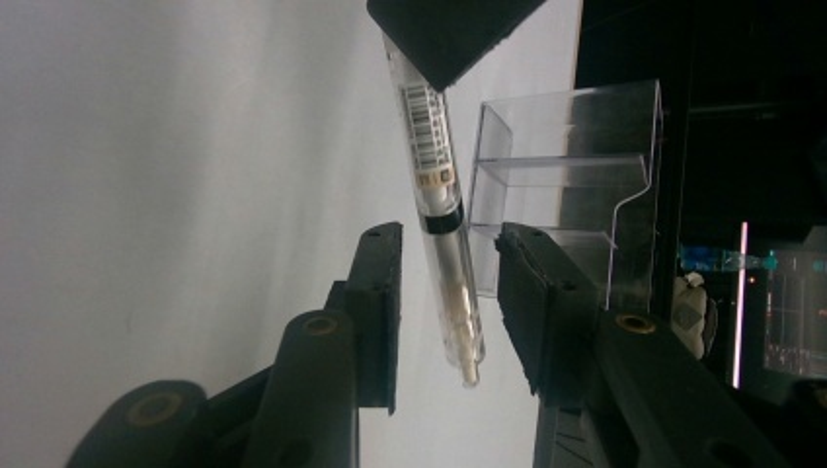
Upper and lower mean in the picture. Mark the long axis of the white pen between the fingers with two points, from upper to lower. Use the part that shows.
column 410, row 32 and column 473, row 386
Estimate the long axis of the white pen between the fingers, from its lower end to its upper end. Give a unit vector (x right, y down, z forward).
x=-0.19, y=-0.90, z=-0.40
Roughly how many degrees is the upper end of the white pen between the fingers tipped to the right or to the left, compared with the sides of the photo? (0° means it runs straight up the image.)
To the left by 10 deg.
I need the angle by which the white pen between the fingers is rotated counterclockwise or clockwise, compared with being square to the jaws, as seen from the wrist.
Counterclockwise by 12 deg.
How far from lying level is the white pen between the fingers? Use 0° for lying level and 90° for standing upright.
1 deg.
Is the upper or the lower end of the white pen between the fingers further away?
The lower end.
